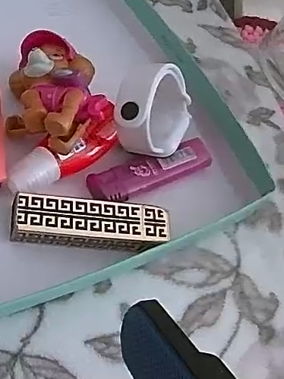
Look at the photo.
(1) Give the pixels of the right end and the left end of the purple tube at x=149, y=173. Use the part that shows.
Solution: x=209, y=152 and x=88, y=192
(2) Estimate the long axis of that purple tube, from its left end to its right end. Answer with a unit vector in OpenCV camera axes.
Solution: (0.81, -0.26, 0.52)
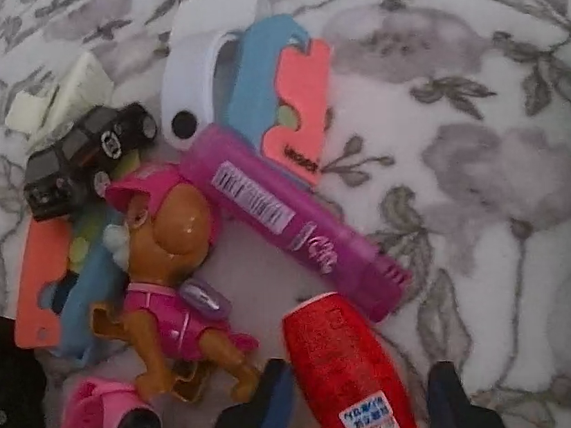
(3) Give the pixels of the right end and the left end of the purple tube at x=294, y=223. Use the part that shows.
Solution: x=398, y=303 and x=191, y=143
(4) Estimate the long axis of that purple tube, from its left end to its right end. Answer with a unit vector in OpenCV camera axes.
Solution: (0.79, 0.61, -0.05)
